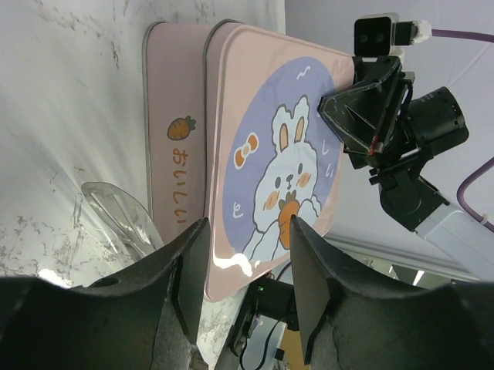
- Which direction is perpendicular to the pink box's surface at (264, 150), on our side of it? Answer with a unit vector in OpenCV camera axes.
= (0.76, 0.31, -0.57)
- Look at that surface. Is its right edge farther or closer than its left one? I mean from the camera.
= Farther.
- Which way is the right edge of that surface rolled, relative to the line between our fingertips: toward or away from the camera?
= Away from the camera.
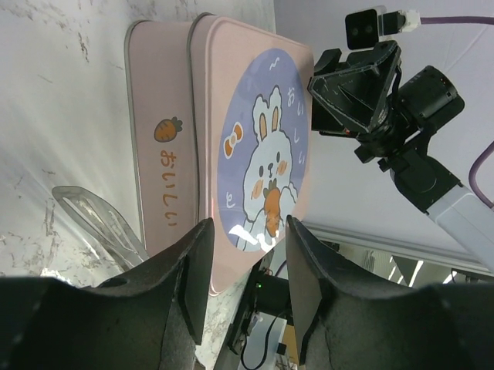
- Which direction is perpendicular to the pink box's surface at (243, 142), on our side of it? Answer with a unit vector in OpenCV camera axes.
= (0.86, 0.19, -0.46)
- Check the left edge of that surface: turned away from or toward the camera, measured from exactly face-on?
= Toward the camera.
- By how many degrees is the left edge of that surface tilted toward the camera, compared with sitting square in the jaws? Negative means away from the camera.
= 61
